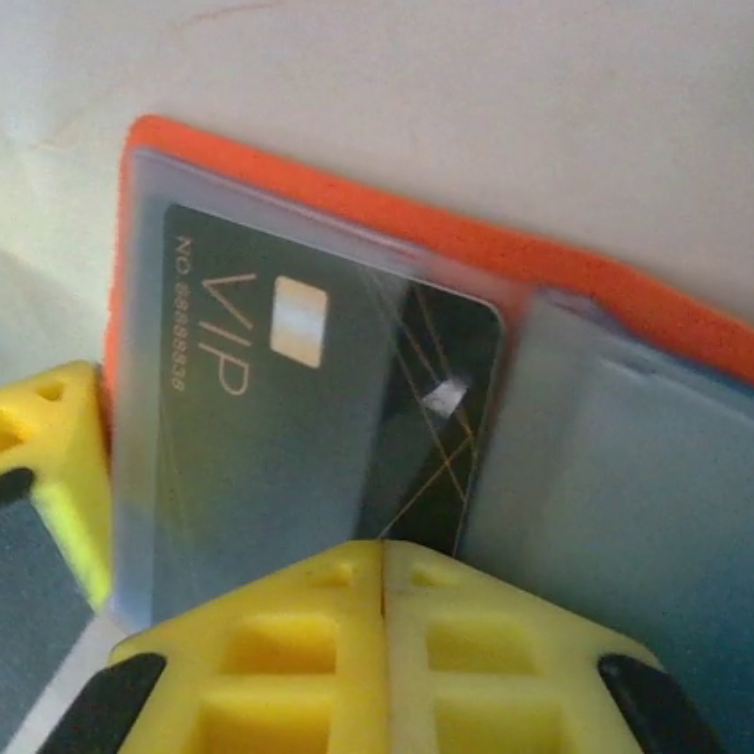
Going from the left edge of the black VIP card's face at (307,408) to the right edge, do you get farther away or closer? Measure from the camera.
Closer.
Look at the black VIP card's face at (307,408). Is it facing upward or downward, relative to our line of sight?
Down.
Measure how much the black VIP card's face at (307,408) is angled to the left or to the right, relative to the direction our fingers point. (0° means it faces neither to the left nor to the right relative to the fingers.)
Left by 33 degrees.
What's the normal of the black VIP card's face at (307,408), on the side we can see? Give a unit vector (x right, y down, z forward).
[-0.53, 0.25, -0.81]
